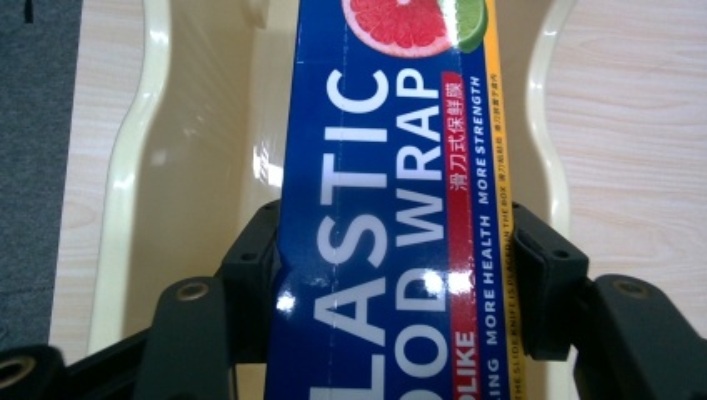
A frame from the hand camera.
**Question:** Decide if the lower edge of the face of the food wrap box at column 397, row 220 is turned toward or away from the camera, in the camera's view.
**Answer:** Toward

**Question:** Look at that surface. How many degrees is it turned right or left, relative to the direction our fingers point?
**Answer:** Right by 2 deg

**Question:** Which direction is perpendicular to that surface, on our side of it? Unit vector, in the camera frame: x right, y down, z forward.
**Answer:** x=0.03, y=-0.26, z=-0.96

